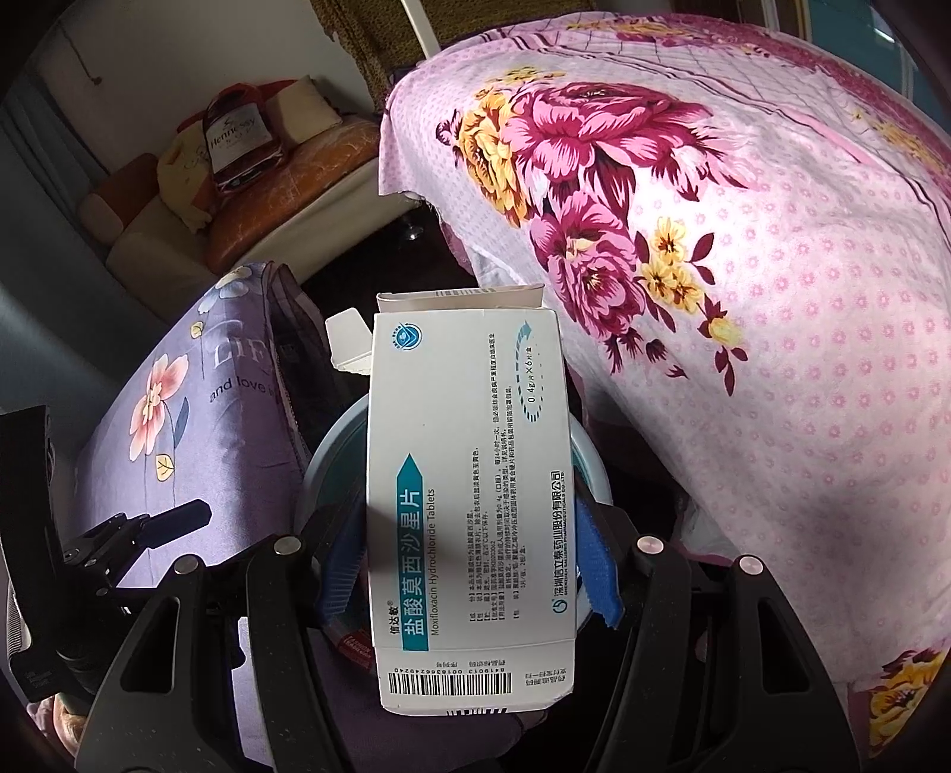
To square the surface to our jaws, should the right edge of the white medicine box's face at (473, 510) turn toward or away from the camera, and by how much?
0 degrees.
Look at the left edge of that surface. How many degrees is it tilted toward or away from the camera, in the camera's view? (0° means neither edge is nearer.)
Toward by 1 degree.
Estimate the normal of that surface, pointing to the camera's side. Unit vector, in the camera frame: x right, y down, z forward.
[0.02, -0.32, -0.95]
